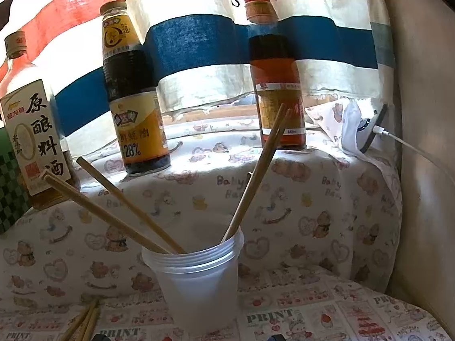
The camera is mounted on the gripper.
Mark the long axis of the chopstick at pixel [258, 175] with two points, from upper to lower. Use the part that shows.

[288, 106] and [225, 244]

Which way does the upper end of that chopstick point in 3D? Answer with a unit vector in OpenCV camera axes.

x=0.40, y=-0.92, z=0.01

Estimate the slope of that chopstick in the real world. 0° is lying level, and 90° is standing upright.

58 degrees.

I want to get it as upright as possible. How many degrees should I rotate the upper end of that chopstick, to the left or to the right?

Turn it to the left by 29 degrees.

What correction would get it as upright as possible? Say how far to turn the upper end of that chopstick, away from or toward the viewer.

Turn it toward the viewer by 16 degrees.

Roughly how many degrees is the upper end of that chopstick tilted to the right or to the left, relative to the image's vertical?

To the right by 25 degrees.

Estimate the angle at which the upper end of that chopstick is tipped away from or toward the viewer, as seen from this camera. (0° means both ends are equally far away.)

Away from the viewer by 3 degrees.

